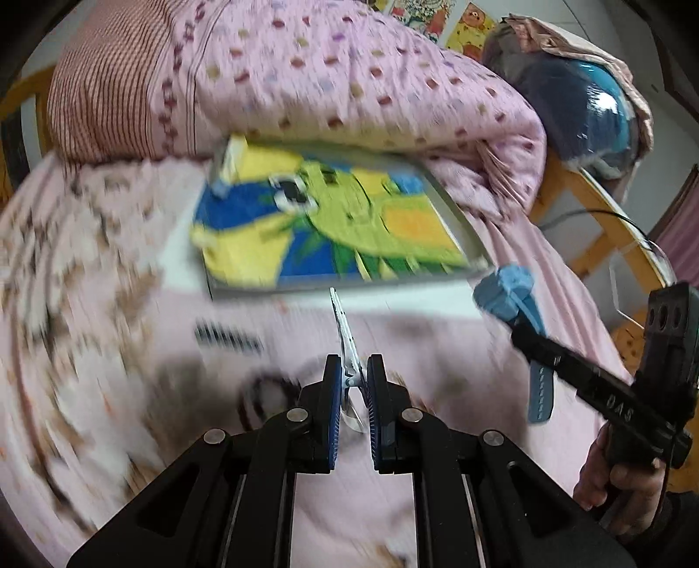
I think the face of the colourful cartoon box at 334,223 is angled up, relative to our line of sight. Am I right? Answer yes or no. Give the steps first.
Normal (right, down, forward): x=0.32, y=-0.56, z=-0.77
Result: yes
